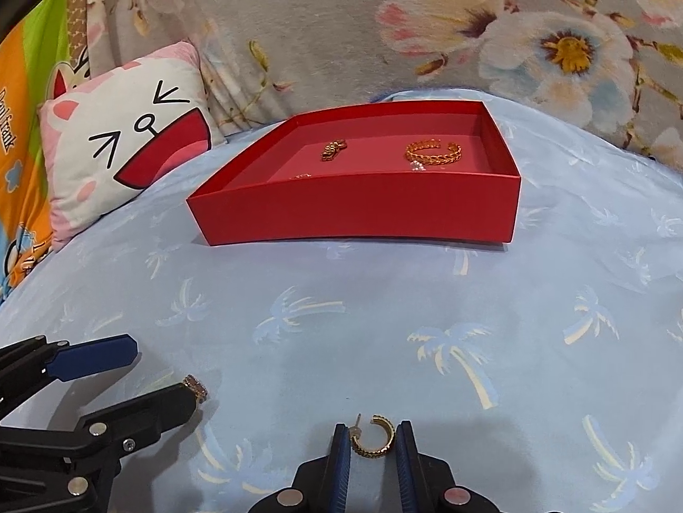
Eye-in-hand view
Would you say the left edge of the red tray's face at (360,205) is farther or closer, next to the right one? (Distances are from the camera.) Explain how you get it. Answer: Normal (right, down, forward): [-0.25, 0.63, -0.74]
Result: farther
